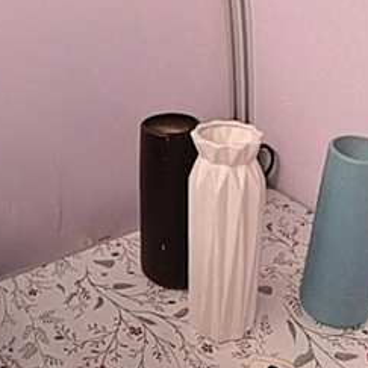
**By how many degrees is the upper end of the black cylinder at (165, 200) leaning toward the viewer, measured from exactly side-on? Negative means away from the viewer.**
28

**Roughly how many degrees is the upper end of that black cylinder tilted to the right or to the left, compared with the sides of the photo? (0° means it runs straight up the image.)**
right by 2°

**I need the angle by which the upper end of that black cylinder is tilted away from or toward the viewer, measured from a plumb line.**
away by 2°

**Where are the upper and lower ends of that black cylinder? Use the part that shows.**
(166, 113) and (160, 287)

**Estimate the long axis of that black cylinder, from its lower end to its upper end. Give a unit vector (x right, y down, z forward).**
x=0.06, y=-0.90, z=-0.42

